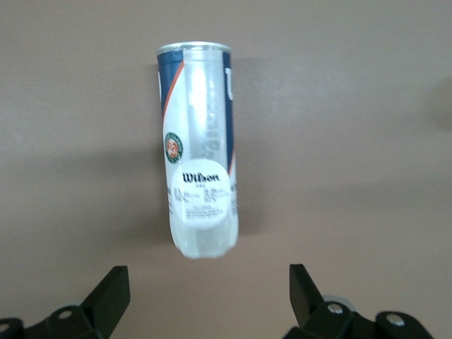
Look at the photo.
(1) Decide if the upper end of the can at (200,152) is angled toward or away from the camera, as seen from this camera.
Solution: Toward the camera.
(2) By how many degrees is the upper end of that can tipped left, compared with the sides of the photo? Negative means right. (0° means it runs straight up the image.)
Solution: 3
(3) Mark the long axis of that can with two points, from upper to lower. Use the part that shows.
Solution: (193,41) and (206,258)
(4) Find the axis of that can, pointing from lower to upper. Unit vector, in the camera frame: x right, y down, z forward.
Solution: x=-0.04, y=-0.98, z=-0.20
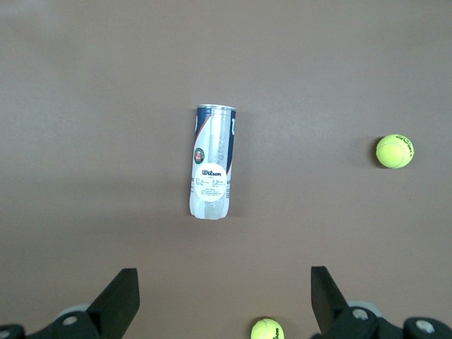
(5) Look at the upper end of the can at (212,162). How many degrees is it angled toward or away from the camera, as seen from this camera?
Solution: Toward the camera by 5°.
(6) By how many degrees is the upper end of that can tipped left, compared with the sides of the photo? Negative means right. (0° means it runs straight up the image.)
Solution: -5
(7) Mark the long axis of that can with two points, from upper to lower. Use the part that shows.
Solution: (217,105) and (207,219)
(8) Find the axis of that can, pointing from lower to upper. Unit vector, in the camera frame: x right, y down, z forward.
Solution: x=0.09, y=-0.99, z=-0.11
